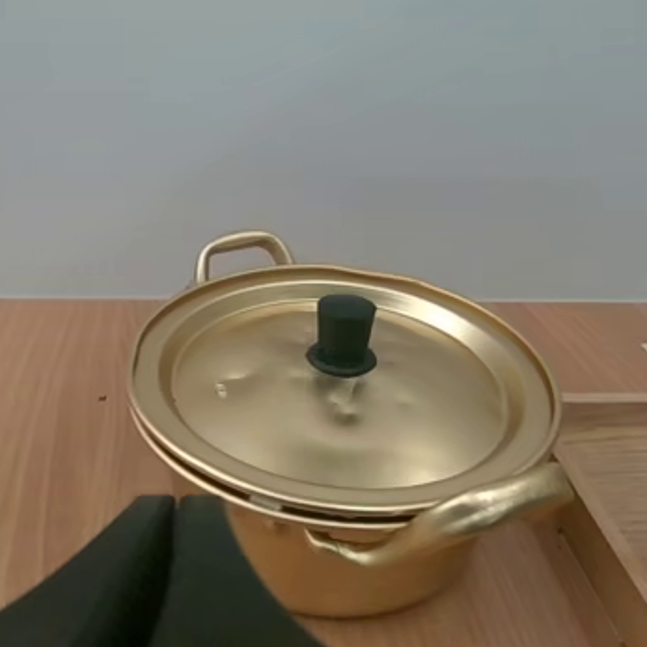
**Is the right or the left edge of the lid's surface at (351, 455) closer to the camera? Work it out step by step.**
Normal (right, down, forward): [0.07, -0.87, -0.48]
Result: Left.

